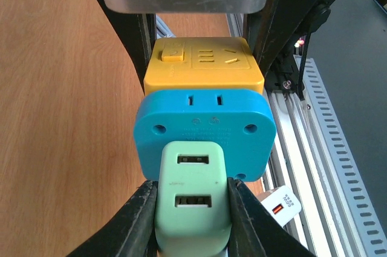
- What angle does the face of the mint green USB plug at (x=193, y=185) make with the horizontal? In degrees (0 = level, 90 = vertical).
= 23°.
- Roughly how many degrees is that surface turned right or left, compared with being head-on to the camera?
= 2° right.
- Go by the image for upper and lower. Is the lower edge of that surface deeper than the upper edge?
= No.
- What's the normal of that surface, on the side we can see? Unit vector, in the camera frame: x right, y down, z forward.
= x=0.04, y=-0.69, z=-0.72
